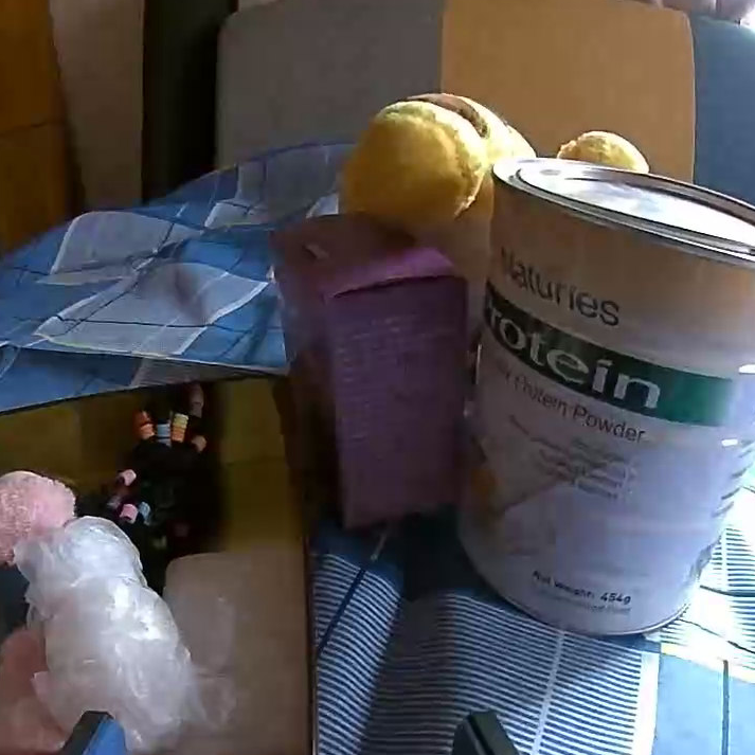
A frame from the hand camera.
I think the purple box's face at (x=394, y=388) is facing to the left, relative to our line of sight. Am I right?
No.
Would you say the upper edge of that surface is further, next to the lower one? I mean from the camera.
No.
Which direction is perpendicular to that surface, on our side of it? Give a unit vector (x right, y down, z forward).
(0.32, 0.42, -0.85)
